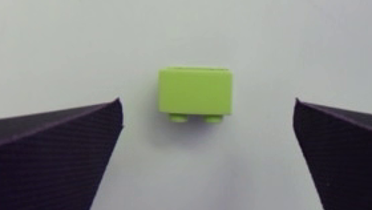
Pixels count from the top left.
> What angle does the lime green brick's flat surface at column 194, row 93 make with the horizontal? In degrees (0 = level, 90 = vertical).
1 deg.
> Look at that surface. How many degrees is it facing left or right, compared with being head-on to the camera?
3 deg left.
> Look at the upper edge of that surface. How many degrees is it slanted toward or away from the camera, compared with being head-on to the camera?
8 deg toward.
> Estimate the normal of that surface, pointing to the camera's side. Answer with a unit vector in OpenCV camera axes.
[-0.08, 0.17, -0.98]
